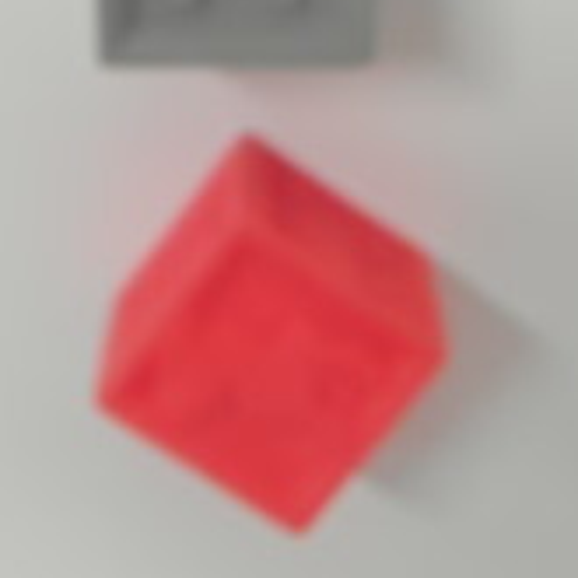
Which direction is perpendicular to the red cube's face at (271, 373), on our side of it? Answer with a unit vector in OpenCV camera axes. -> x=0.02, y=0.28, z=-0.96
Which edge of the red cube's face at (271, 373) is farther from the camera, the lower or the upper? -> lower
